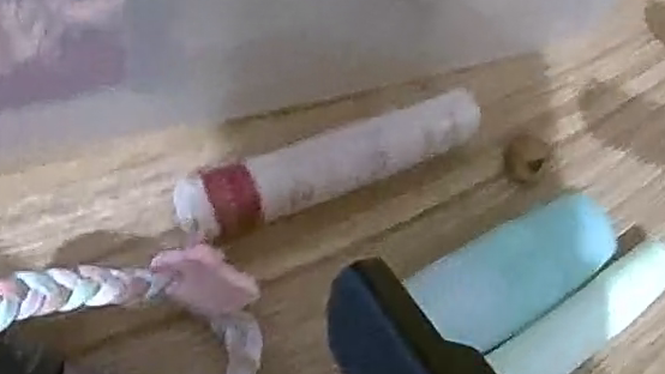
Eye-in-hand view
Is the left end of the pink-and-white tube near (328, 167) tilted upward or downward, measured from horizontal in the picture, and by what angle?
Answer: down by 20 deg
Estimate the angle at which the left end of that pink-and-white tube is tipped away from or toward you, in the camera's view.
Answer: toward by 31 deg
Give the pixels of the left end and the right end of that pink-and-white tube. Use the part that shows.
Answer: (173, 221) and (479, 108)
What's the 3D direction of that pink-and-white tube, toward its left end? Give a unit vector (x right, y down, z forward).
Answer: x=-0.82, y=0.30, z=-0.49
